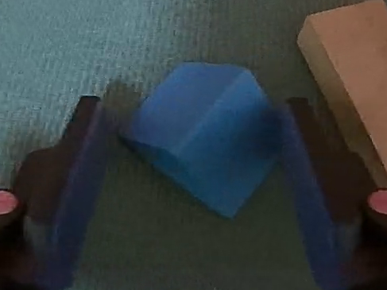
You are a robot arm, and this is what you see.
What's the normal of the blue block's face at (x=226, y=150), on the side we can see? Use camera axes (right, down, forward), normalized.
[0.45, 0.23, -0.86]

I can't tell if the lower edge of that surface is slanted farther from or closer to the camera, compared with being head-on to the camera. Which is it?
farther

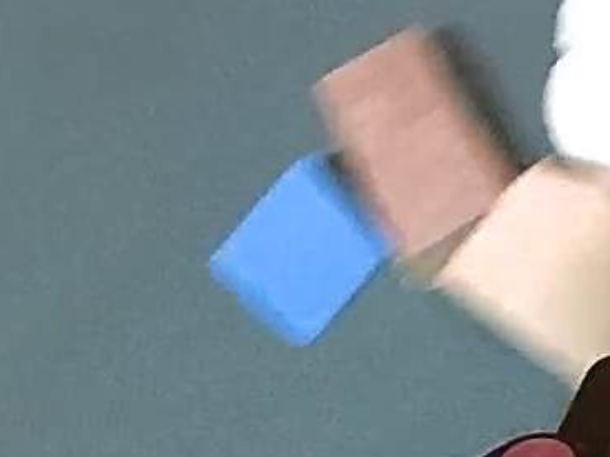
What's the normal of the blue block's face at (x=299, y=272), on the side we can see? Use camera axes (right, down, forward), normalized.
[0.04, 0.09, -1.00]

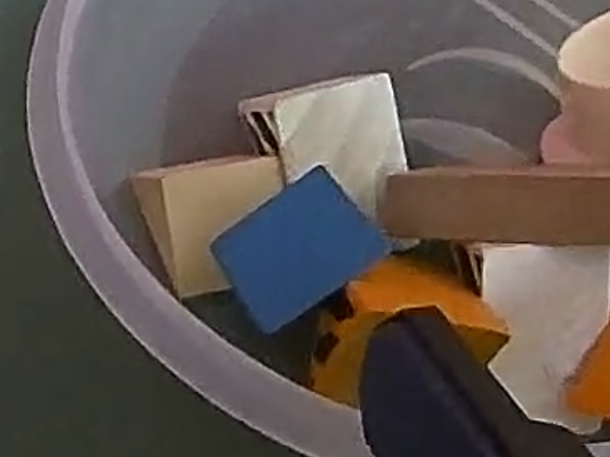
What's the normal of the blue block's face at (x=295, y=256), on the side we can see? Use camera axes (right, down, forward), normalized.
[-0.20, -0.54, -0.82]

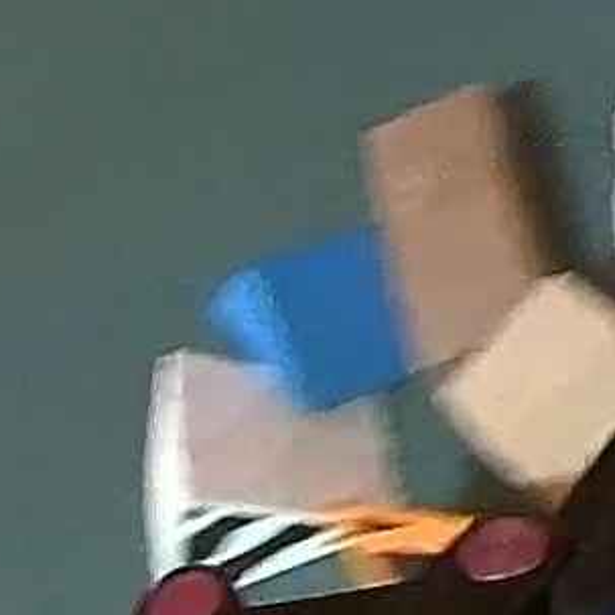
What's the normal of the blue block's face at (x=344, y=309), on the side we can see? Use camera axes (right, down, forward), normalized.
[0.02, -0.22, -0.97]

